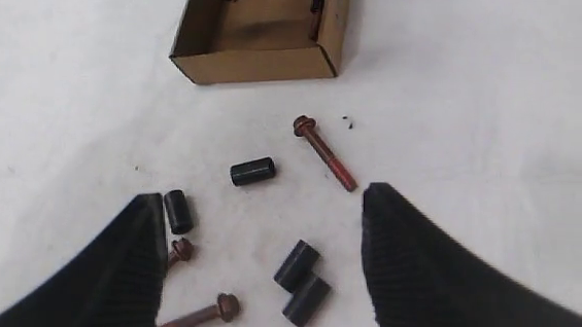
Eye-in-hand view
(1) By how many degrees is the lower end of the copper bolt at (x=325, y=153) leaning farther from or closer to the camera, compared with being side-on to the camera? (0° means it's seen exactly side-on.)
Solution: 26 degrees closer
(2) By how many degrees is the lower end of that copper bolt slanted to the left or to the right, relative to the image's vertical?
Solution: 38 degrees right
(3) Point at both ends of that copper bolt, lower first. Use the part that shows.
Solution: (x=354, y=190) and (x=297, y=118)
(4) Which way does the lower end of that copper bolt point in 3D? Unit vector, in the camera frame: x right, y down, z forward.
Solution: x=0.52, y=0.72, z=-0.46
